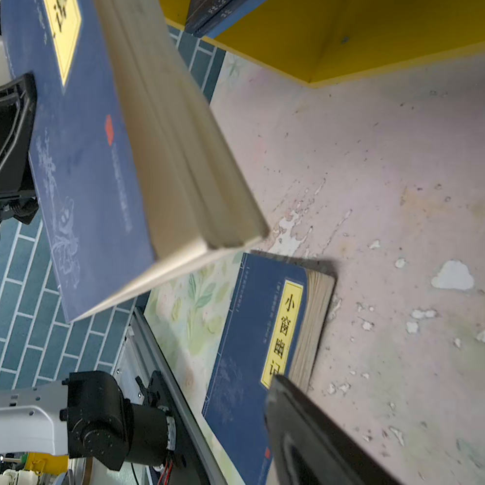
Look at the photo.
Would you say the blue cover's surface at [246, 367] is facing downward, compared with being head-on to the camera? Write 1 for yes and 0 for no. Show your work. Normal (right, down, forward): [-0.85, -0.26, -0.46]
Result: 0
